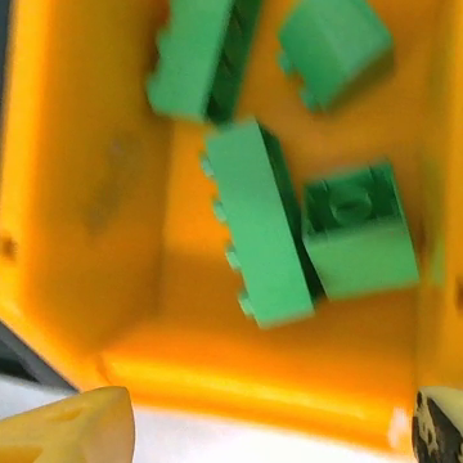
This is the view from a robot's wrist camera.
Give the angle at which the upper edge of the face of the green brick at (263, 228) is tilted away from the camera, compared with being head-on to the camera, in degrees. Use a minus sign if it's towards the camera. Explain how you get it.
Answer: Normal (right, down, forward): x=-0.29, y=0.02, z=-0.96
Result: -1
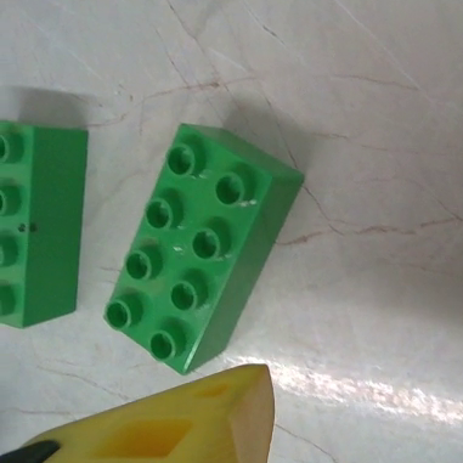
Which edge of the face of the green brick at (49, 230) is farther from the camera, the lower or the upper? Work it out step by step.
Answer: Normal (right, down, forward): x=0.83, y=0.19, z=-0.53
Result: Lower.
